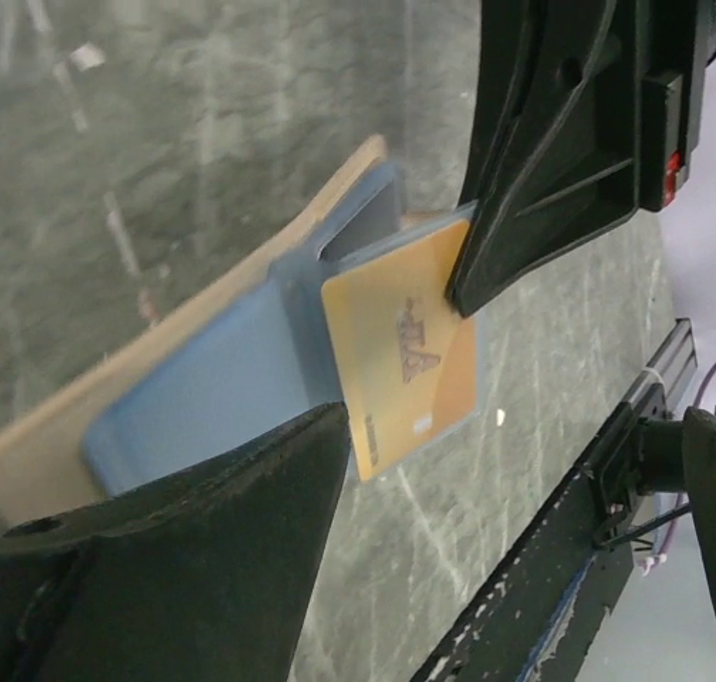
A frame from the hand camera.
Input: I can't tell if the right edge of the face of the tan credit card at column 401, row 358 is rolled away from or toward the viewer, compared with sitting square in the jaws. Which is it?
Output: Away.
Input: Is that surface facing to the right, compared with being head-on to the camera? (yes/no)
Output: Yes.
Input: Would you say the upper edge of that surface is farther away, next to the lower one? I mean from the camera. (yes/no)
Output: No.
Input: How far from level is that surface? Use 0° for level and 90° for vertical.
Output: 31°.
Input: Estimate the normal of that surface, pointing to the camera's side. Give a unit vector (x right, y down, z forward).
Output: (0.55, 0.43, -0.72)
